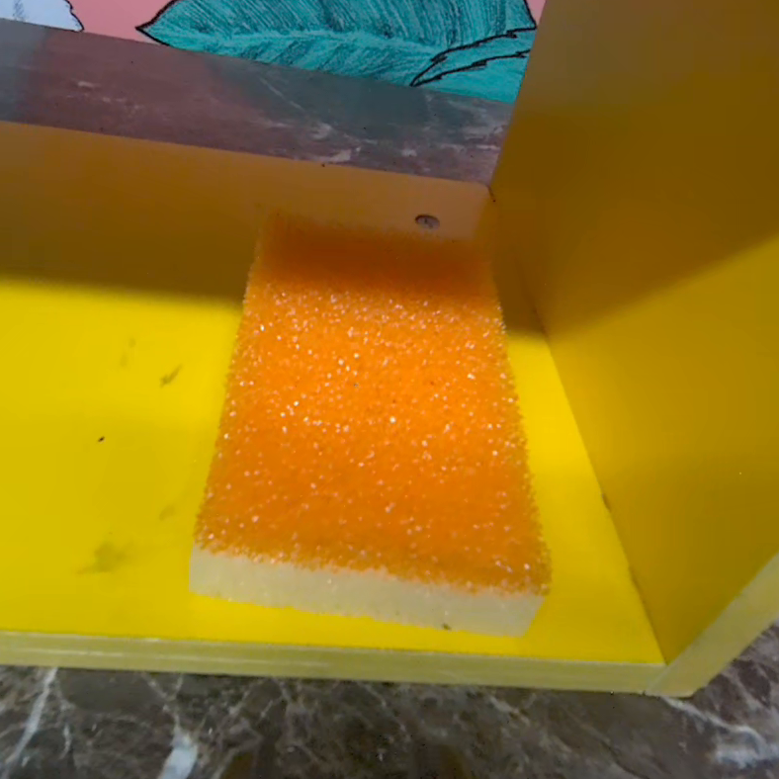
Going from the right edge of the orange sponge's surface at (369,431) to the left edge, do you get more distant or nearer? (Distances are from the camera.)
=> nearer
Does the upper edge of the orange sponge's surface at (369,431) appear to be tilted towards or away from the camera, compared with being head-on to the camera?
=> away
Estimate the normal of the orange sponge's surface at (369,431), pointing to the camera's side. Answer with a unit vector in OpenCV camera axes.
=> [0.18, -0.71, -0.68]
